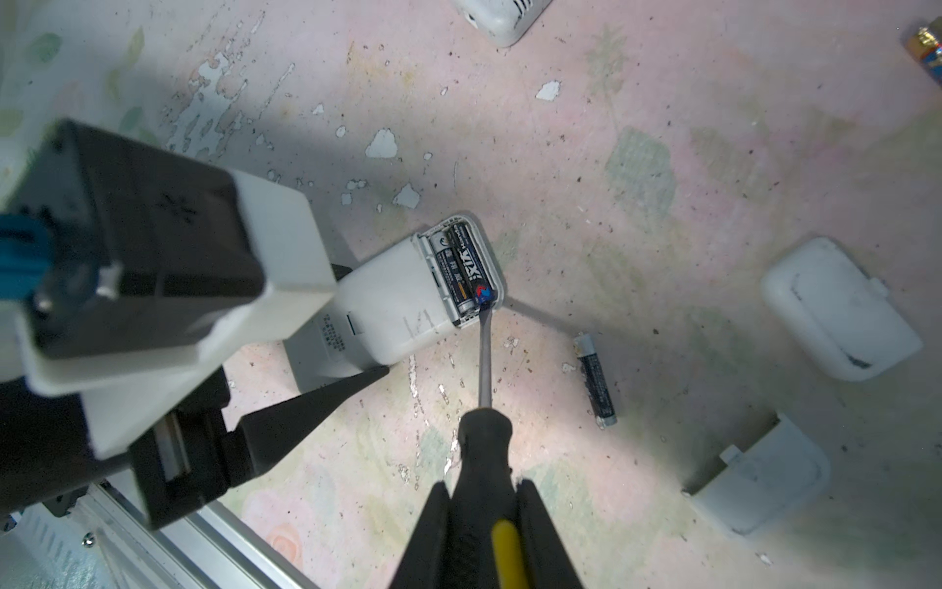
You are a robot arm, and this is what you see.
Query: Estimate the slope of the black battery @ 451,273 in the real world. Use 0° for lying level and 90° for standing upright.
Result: 4°
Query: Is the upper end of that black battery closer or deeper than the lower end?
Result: Deeper
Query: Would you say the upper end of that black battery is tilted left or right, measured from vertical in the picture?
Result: Left
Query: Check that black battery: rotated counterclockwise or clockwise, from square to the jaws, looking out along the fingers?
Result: Counterclockwise
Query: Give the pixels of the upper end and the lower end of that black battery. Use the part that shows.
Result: 435,233 and 467,311
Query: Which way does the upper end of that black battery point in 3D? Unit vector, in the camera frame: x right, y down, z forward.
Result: x=-0.40, y=-0.88, z=0.25
